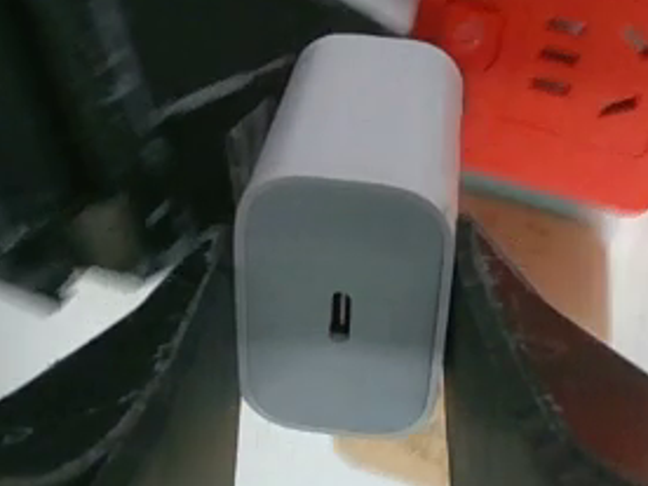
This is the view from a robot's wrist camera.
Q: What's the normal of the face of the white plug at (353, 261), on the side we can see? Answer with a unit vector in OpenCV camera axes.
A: [-0.17, 0.51, -0.84]
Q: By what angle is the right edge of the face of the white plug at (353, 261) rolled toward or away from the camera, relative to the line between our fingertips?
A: 8° toward
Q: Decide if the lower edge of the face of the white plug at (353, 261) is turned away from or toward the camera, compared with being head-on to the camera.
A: away
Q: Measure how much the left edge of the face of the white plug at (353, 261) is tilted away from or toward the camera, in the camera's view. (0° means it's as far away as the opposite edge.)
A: 10° away
